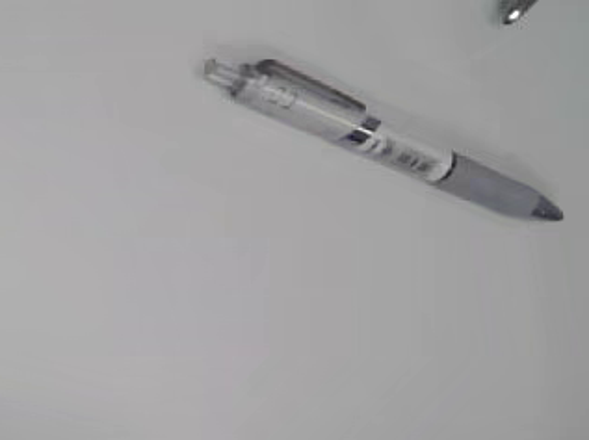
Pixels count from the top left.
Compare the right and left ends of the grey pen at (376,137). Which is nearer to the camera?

left

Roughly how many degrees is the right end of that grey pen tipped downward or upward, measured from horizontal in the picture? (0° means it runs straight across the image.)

25° down

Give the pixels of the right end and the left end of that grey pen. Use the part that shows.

(559,221) and (207,61)

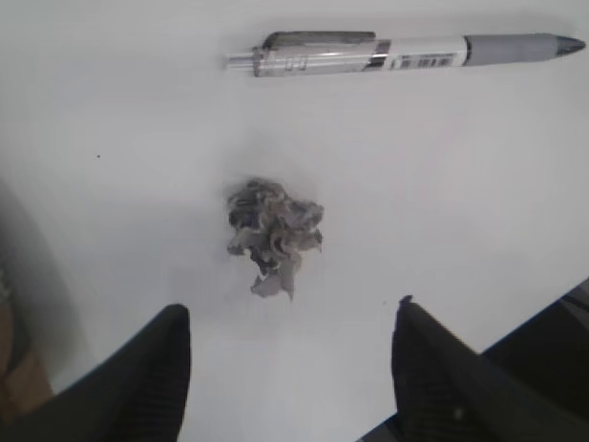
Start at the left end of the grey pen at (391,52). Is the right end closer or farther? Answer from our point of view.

farther

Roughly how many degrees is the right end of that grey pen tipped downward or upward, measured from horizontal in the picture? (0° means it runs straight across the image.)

1° up

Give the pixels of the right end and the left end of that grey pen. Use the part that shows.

(584,49) and (227,55)

